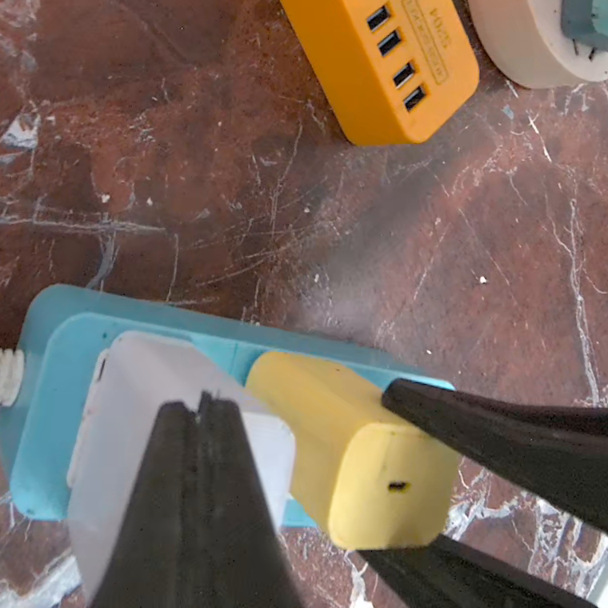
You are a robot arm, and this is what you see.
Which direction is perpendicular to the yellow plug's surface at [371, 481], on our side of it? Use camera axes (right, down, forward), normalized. (0.57, 0.33, -0.75)
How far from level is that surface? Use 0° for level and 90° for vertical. 7 degrees
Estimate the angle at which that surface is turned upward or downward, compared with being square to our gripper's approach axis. 21 degrees upward
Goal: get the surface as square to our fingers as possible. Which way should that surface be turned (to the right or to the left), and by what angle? turn it 26 degrees to the left
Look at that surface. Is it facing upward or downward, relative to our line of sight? downward
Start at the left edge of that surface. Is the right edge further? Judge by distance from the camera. yes
